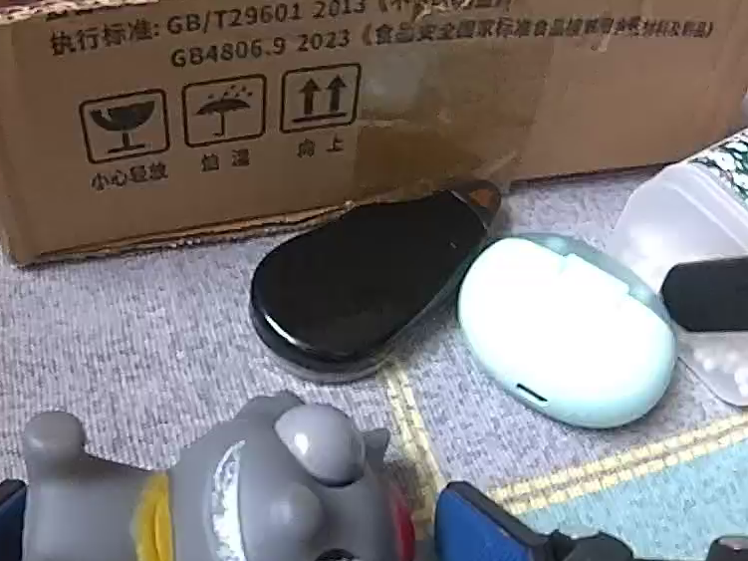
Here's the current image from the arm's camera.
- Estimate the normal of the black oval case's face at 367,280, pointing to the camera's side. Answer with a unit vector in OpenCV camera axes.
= x=0.15, y=-0.66, z=-0.74
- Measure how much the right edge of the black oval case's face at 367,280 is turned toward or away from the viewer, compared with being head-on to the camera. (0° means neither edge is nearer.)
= 11° away.
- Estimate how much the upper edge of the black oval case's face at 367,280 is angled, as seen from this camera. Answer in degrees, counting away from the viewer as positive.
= 42
